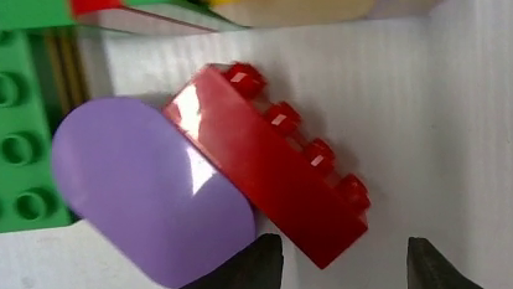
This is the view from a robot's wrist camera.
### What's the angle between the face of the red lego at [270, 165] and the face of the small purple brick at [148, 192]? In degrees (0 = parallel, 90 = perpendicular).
4°

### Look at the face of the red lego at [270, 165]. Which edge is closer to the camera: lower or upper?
the upper edge

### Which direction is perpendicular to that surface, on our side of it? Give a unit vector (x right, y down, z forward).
[-0.11, 0.16, -0.98]

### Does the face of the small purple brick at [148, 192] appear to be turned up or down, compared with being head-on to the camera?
down

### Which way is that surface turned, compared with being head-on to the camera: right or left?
left

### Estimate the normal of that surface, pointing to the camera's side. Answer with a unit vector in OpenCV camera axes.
[-0.18, 0.17, -0.97]

